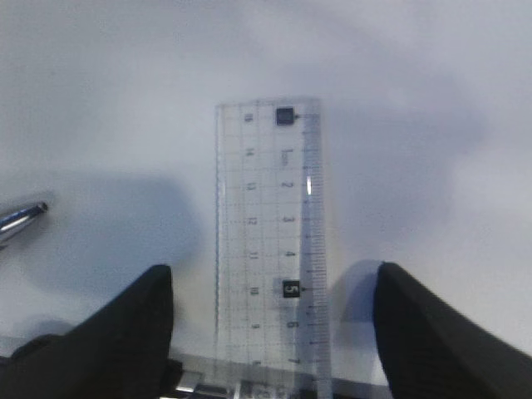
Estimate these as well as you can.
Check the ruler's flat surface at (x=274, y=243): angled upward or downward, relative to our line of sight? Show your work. Normal (right, down, forward): [-0.03, 0.14, -0.99]
Result: Down.
